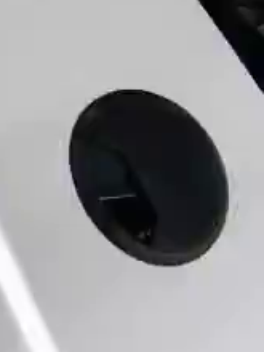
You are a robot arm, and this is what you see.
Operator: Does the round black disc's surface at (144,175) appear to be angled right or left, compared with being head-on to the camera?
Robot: right
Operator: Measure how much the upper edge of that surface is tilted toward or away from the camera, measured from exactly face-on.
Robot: 3° away
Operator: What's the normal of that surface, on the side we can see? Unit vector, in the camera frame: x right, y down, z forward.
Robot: [0.66, -0.03, -0.75]
